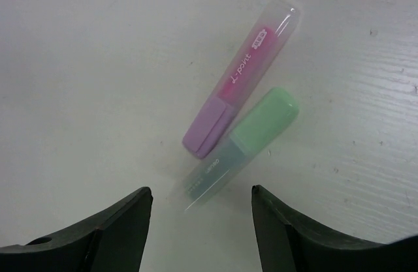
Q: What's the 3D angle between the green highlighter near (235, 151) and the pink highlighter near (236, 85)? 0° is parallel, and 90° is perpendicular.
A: 19 degrees
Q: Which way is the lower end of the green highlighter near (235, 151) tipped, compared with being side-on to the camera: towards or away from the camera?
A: Away
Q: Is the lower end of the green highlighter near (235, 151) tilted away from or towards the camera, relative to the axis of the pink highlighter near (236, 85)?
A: Away
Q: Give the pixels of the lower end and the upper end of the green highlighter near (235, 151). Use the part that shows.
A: (182, 205) and (290, 95)
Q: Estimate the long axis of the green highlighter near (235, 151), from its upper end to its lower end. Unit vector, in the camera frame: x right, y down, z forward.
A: (-0.61, 0.69, 0.39)
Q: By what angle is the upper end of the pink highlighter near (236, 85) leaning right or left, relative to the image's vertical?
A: Right by 33 degrees
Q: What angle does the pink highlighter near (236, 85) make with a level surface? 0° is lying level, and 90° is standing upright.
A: 5 degrees
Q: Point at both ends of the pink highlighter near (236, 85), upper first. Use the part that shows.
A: (289, 4) and (191, 153)
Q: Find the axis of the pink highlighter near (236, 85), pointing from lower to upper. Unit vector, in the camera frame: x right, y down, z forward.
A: (0.55, -0.83, -0.11)
